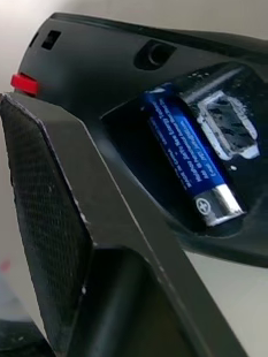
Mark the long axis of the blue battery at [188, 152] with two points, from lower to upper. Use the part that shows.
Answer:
[226, 222] and [153, 90]
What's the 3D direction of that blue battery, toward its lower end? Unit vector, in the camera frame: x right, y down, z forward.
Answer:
[0.38, 0.92, -0.10]
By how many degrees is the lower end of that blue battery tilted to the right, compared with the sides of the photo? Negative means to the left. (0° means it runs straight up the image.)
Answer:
29
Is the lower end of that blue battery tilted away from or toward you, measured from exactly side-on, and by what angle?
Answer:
toward by 7 degrees
